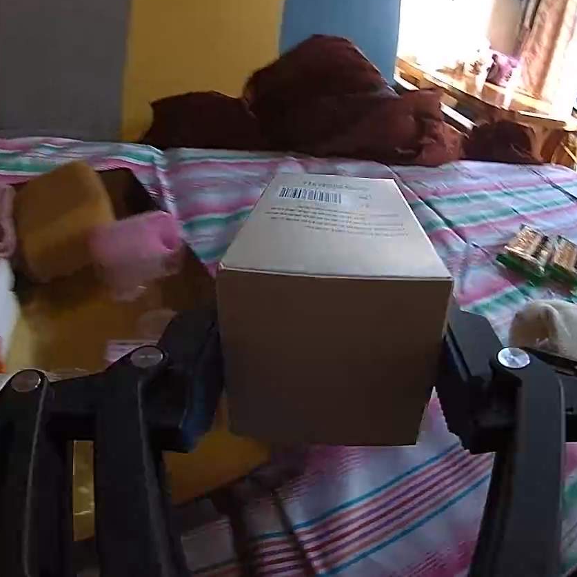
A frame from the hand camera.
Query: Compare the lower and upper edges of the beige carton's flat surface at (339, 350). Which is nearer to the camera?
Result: upper
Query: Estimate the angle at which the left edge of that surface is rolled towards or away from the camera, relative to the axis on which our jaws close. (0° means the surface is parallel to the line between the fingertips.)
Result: away by 2°
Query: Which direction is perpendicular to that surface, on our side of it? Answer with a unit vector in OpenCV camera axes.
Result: (-0.11, 0.50, -0.86)
